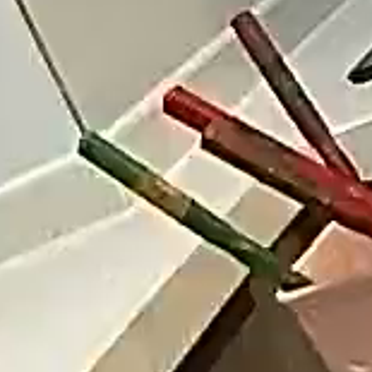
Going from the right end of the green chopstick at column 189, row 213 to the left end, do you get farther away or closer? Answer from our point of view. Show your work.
Ends: left column 77, row 137; right column 301, row 289
Axis, right to left (right, down, forward): (-0.82, -0.55, -0.14)
Result: Closer.
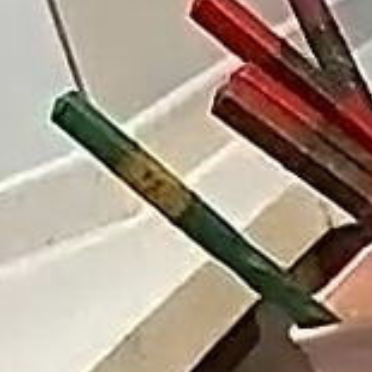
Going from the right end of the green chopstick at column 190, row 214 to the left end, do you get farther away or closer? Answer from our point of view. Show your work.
Ends: left column 57, row 99; right column 326, row 328
Axis, right to left (right, down, forward): (-0.76, -0.64, -0.14)
Result: Closer.
